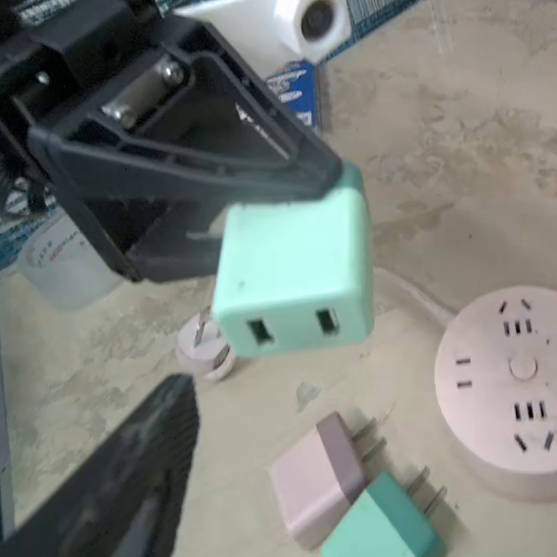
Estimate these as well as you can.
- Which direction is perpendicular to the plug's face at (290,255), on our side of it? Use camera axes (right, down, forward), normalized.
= (-0.27, -0.50, -0.82)
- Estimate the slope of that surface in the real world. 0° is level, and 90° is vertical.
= 14 degrees
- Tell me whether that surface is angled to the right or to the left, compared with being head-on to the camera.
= to the left
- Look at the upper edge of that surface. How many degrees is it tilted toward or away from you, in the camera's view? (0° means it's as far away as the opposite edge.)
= 33 degrees away from me
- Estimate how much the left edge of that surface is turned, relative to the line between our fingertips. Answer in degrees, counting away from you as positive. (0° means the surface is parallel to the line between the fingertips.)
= 7
